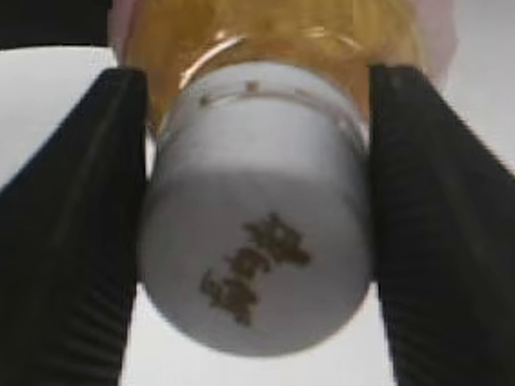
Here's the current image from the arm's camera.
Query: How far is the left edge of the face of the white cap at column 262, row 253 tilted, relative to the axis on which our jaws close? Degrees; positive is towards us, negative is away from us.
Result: -3
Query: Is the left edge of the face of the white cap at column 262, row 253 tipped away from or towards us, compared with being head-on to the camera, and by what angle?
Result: 2 degrees away
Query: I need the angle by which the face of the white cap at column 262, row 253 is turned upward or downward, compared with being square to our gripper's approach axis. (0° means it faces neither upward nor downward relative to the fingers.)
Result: 14 degrees up
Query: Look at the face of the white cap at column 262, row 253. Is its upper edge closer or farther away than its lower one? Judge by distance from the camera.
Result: closer
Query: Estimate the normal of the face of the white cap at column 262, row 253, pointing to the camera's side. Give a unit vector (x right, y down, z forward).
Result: [-0.04, 0.44, -0.90]
